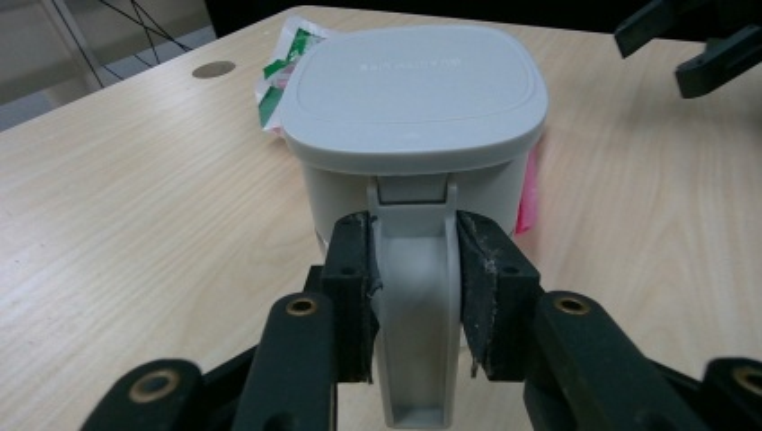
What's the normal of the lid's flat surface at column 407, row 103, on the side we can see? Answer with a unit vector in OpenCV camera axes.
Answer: [-0.04, -0.67, -0.74]
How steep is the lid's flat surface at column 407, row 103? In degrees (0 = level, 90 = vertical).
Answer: 6 degrees
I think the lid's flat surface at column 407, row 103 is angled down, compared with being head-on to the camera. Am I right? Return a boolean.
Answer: False
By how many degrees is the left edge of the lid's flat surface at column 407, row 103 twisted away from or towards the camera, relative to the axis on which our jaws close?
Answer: Away by 2 degrees
